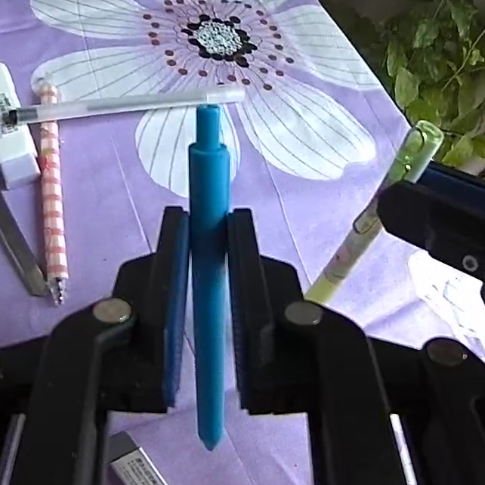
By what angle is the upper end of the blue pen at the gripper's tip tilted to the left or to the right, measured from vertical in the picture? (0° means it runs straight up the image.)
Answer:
0 deg.
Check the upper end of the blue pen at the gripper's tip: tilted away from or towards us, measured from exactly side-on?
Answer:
Towards.
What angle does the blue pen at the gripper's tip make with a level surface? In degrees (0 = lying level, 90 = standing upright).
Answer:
50 deg.
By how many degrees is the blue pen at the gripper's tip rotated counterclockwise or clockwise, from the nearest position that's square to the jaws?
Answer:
CCW by 1 deg.
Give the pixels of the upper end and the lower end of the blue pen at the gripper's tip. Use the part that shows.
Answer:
[208, 103] and [211, 449]
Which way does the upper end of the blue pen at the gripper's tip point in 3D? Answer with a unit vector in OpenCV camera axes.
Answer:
x=0.02, y=-0.86, z=-0.51
